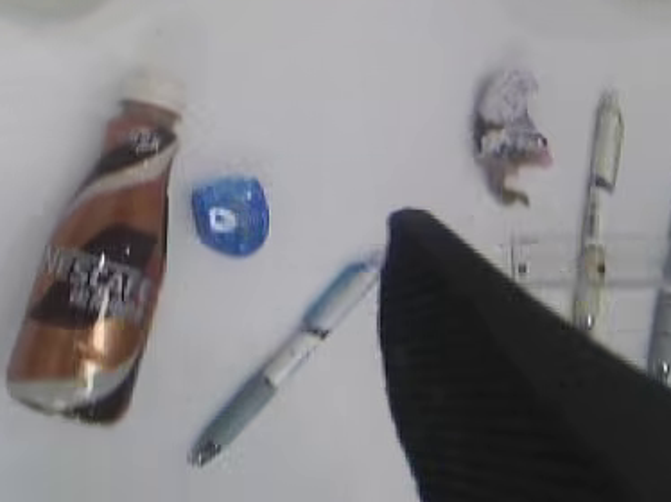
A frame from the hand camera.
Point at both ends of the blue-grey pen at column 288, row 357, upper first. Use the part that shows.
column 378, row 254 and column 193, row 466
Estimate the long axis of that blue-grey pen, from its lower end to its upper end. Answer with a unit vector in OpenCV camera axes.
[0.65, -0.72, 0.24]
